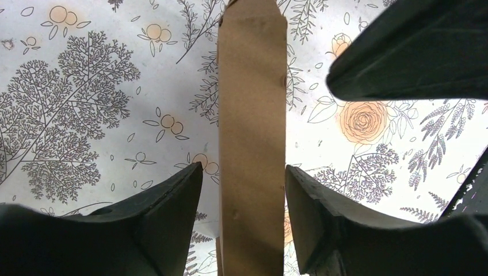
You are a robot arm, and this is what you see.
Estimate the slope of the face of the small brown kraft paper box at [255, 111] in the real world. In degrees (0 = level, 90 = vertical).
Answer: 11°
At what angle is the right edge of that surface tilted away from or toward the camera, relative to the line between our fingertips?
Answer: toward the camera by 4°
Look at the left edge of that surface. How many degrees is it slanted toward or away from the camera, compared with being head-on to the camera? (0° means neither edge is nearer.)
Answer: away from the camera by 2°
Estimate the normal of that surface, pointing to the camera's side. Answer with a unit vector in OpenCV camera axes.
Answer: [-0.08, 0.10, -0.99]
